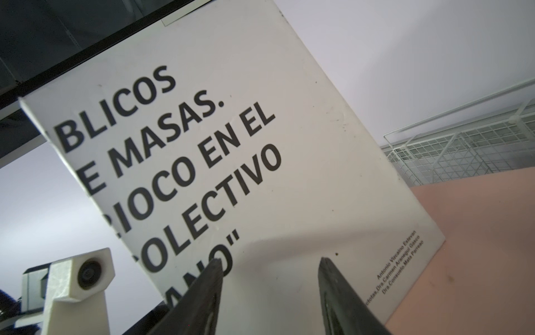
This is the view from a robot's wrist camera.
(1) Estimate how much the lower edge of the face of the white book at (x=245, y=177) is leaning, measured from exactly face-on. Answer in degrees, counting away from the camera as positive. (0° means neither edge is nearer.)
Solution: -6
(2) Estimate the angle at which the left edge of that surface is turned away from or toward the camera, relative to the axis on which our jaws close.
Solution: Toward by 8 degrees.
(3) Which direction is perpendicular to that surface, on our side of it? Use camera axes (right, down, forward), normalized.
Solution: (0.14, -0.15, -0.98)
